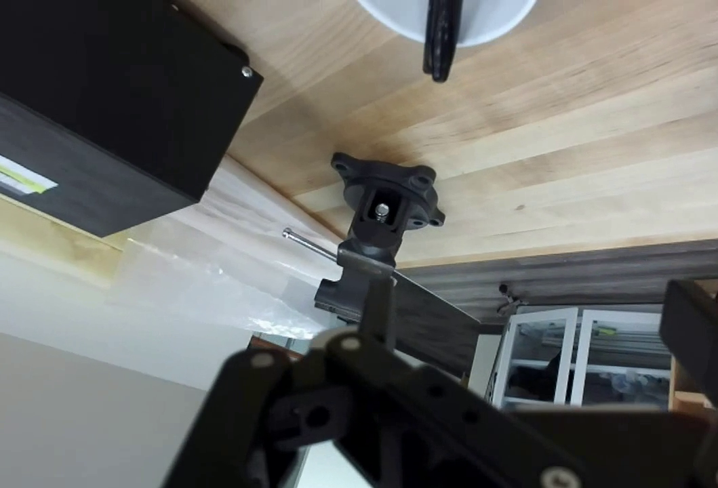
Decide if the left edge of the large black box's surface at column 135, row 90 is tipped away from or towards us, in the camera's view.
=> towards us
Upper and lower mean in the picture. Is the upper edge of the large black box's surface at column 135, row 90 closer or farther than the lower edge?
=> farther
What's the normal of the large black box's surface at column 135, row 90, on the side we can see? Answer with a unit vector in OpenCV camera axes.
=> x=0.61, y=-0.10, z=-0.79
